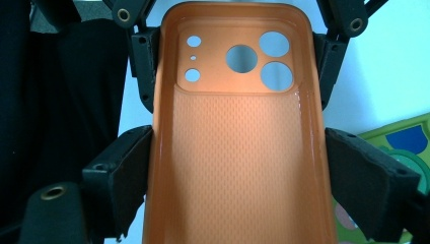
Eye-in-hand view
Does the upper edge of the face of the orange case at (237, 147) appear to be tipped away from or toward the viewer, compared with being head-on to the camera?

Away.

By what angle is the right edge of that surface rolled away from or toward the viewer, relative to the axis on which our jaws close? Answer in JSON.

{"direction": "none", "degrees": 0}

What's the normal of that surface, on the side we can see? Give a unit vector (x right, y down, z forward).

x=0.01, y=-0.28, z=-0.96

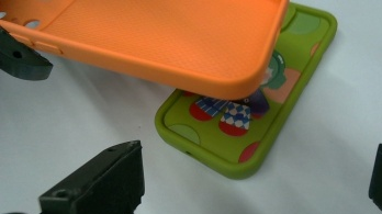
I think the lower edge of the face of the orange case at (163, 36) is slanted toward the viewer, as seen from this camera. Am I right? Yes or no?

Yes.

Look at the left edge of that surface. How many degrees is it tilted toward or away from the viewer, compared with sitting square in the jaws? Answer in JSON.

{"direction": "away", "degrees": 2}

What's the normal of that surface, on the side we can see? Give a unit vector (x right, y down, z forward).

x=-0.16, y=-0.57, z=-0.80

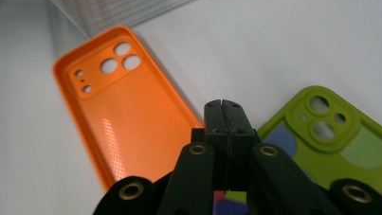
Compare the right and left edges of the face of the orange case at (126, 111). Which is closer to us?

Right.

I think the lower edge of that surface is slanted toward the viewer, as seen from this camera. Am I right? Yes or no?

Yes.

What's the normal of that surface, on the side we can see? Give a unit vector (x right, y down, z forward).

x=-0.15, y=-0.38, z=-0.91

